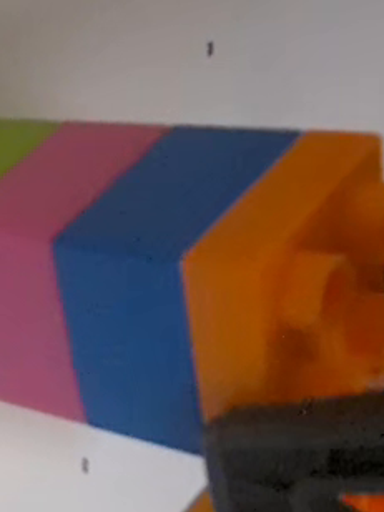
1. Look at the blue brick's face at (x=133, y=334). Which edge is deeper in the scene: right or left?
left
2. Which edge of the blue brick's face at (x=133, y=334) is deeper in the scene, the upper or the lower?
lower
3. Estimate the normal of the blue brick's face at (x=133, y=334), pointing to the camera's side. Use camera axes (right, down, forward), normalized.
[-0.34, 0.55, -0.76]
